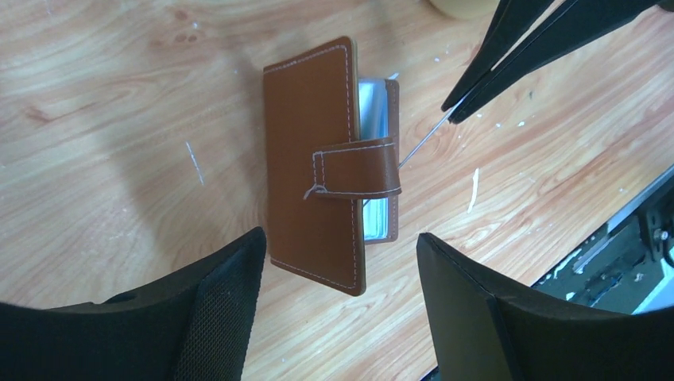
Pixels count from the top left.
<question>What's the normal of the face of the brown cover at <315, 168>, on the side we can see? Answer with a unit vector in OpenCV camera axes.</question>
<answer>[-0.77, 0.09, -0.64]</answer>
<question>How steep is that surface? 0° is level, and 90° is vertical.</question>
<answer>74 degrees</answer>
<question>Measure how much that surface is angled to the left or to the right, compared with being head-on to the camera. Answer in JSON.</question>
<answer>{"direction": "left", "degrees": 54}</answer>
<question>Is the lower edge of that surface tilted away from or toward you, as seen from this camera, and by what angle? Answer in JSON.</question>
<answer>{"direction": "away", "degrees": 5}</answer>
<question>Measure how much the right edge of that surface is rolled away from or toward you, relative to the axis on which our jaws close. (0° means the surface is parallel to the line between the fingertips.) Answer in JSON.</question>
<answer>{"direction": "toward", "degrees": 48}</answer>
